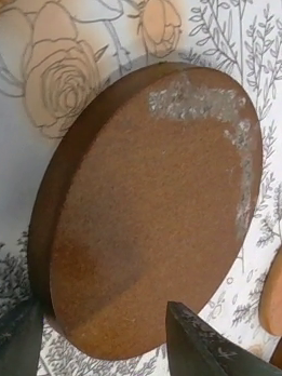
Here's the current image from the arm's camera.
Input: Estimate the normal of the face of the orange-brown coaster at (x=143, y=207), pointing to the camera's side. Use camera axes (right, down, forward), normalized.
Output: [0.69, 0.29, -0.66]
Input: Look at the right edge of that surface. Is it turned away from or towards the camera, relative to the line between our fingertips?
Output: Away.
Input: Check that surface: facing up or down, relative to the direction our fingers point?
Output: Up.
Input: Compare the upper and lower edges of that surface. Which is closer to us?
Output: Upper.
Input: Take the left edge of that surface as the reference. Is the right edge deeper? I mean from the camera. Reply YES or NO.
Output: YES
